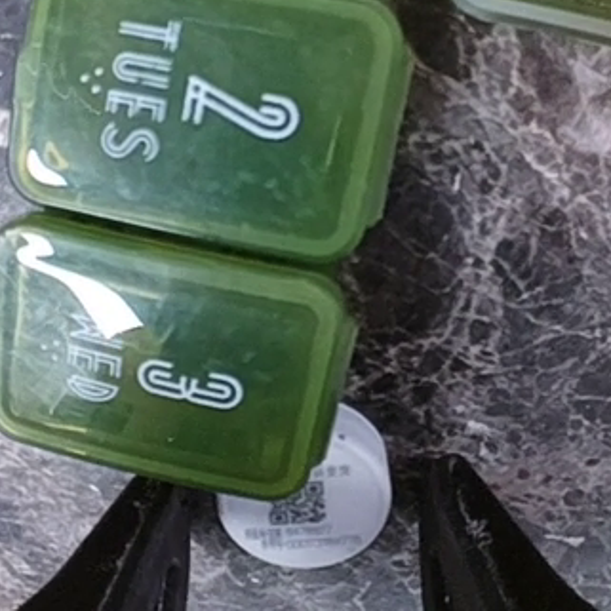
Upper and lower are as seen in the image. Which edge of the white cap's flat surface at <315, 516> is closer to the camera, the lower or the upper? upper
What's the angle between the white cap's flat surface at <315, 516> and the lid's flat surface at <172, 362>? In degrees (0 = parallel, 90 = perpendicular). 2 degrees
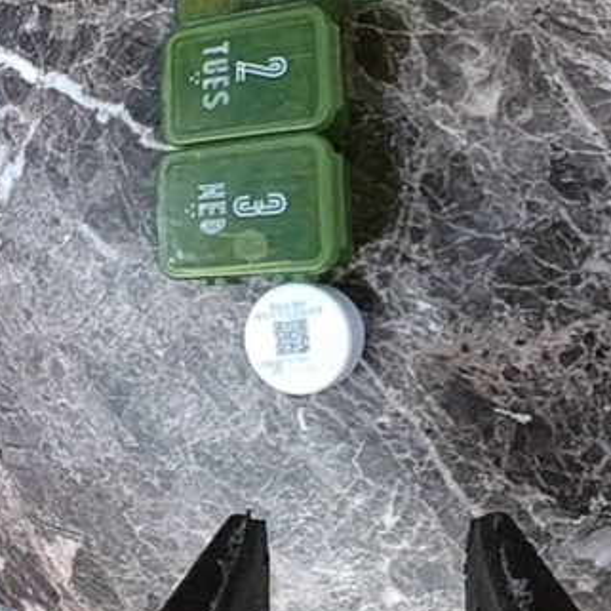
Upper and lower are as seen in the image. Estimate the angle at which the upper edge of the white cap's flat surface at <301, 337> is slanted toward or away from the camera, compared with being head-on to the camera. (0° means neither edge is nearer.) 4 degrees toward
